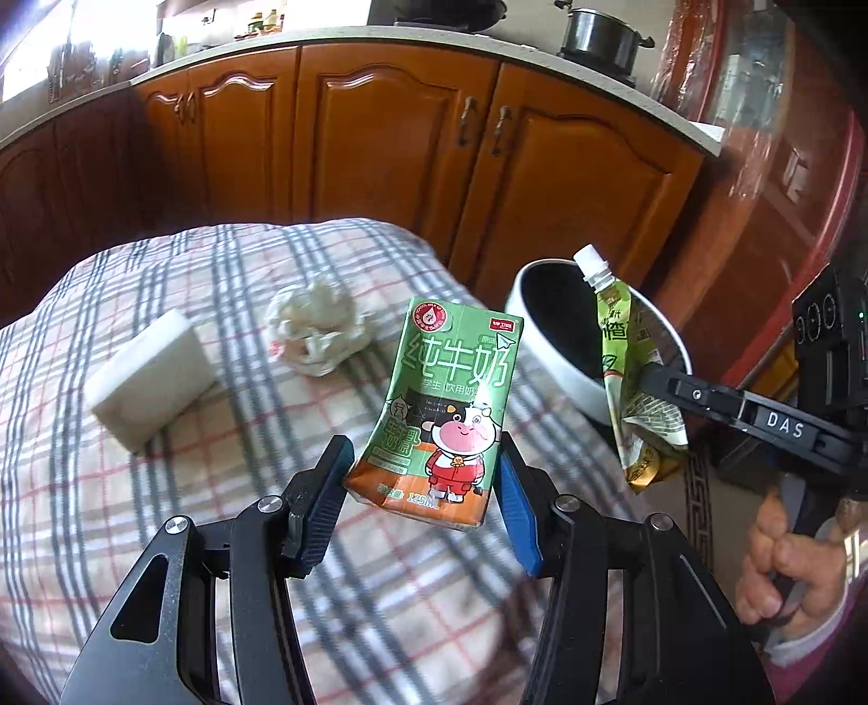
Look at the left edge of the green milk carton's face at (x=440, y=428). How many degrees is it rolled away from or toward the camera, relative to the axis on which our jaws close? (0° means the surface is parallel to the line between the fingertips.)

Away by 5°

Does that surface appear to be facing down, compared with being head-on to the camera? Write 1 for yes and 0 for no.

0

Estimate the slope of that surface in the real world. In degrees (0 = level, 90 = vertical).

16°

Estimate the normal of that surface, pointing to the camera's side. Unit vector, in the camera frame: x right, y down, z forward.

x=-0.04, y=-0.53, z=-0.84

